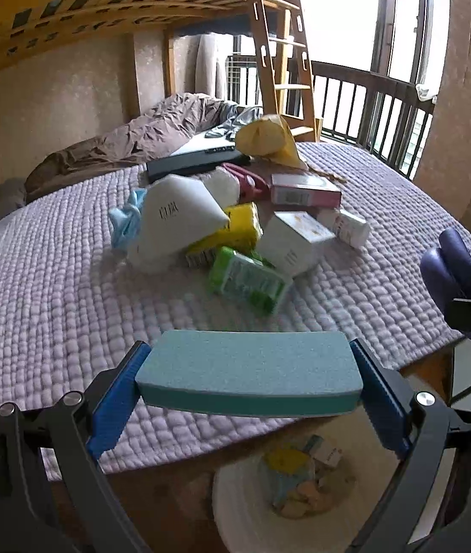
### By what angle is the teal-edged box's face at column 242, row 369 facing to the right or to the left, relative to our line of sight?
left by 4°

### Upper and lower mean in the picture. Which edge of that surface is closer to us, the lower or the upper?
lower

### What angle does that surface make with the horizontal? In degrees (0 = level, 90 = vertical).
24°

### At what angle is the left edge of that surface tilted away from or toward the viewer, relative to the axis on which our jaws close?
away by 3°

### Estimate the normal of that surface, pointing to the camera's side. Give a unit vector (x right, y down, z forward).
x=-0.06, y=-0.91, z=-0.40

